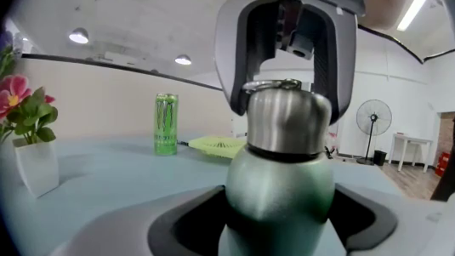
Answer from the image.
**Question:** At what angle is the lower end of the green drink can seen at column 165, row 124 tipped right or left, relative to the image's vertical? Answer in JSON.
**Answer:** {"direction": "left", "degrees": 2}

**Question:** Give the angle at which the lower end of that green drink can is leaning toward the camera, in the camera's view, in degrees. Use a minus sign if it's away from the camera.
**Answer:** -11

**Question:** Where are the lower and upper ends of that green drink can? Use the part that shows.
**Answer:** column 165, row 155 and column 167, row 93

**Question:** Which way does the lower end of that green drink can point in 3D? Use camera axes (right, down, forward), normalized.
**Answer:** [-0.10, 0.98, 0.17]

